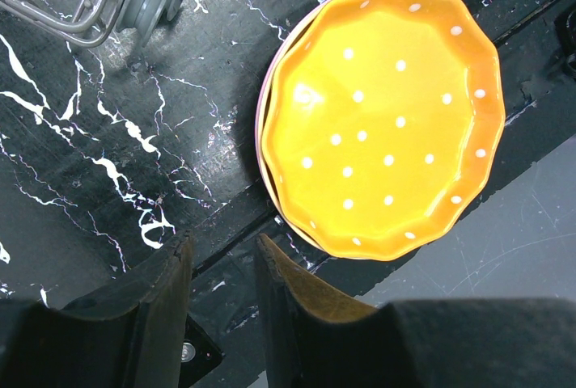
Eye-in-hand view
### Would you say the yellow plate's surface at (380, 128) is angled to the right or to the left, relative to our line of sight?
Right

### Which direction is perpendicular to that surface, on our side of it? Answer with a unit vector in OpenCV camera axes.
(0.38, 0.20, -0.90)

